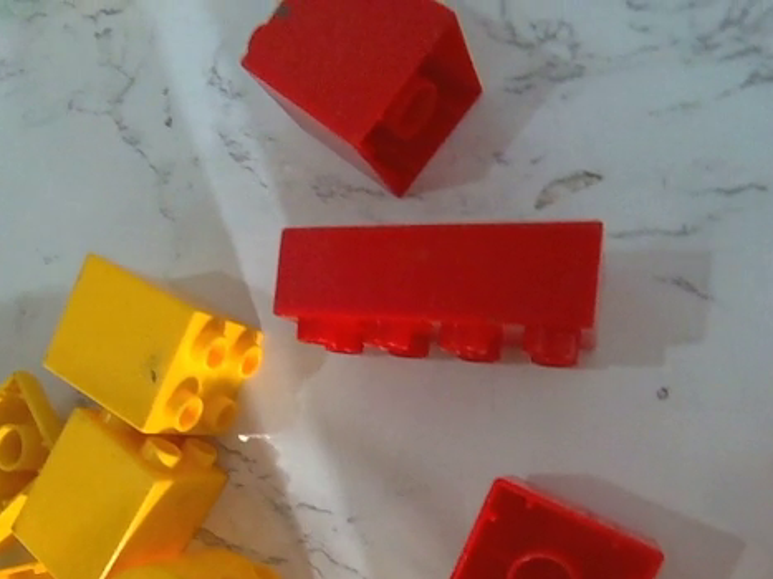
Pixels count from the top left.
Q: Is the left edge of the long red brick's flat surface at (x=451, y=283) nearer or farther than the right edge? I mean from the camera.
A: farther
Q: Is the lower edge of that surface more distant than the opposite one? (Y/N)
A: N
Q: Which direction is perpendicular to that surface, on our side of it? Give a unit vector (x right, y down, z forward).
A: x=-0.30, y=-0.21, z=-0.93
